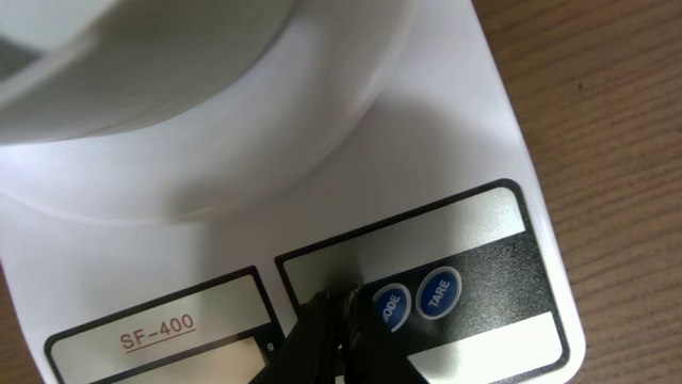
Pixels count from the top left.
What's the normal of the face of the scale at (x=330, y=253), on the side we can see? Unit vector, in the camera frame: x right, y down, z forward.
(-0.05, 0.08, -1.00)
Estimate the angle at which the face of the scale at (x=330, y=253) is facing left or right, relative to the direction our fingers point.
2 degrees left
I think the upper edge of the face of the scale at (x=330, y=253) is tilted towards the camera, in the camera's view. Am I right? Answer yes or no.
yes
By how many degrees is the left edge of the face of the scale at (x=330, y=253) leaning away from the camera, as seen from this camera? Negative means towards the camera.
4
